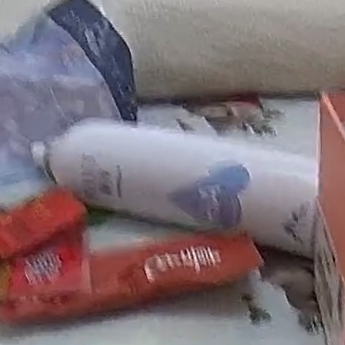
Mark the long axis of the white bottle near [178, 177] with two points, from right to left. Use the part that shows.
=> [320, 214] and [35, 150]
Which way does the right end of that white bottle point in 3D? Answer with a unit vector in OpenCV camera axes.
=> (0.90, 0.18, -0.39)
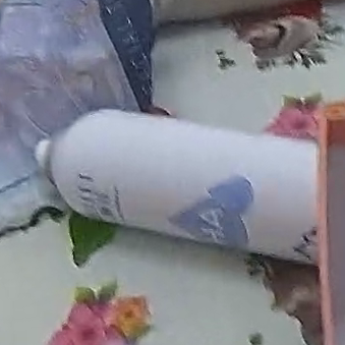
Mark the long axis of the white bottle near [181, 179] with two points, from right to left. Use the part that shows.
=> [330, 208] and [35, 154]
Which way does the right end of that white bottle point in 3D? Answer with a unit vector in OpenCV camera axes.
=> (0.87, 0.17, -0.47)
